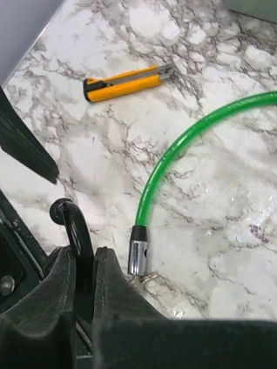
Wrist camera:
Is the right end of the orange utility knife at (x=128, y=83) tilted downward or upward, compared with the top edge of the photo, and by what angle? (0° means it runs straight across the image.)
14° up
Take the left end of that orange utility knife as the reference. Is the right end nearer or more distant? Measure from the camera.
Nearer
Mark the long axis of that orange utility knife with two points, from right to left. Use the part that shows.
(x=175, y=71) and (x=83, y=94)
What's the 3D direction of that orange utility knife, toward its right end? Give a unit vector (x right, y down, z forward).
x=0.91, y=-0.09, z=-0.40
